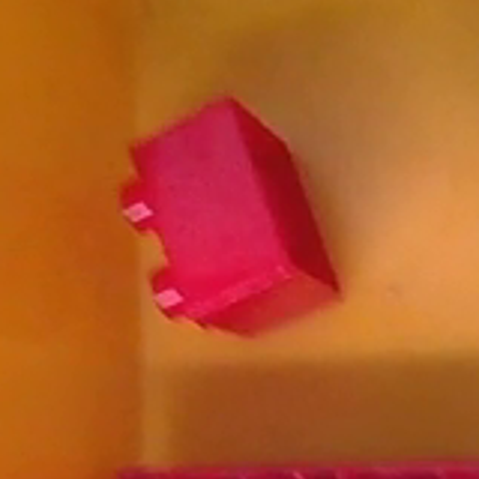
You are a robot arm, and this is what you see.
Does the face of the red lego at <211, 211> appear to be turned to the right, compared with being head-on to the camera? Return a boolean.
False

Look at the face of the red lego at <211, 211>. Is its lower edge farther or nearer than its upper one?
Nearer

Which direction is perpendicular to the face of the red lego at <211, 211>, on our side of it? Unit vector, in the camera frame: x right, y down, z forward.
[-0.29, -0.19, -0.94]

